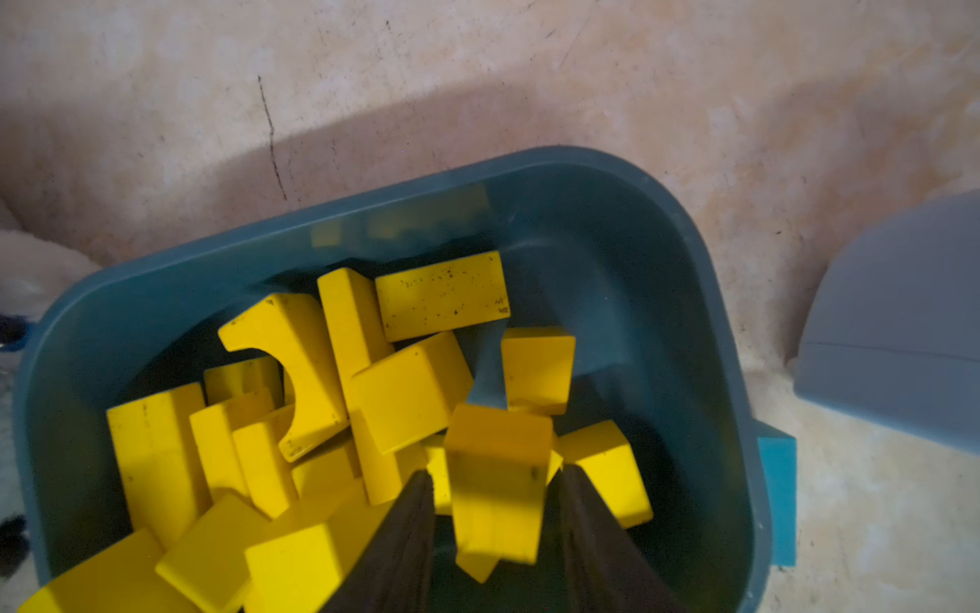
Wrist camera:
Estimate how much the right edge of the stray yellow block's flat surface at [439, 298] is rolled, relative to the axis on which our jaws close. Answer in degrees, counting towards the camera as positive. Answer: 1
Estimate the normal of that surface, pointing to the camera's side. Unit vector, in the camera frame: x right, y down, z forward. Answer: [-0.03, 0.02, -1.00]
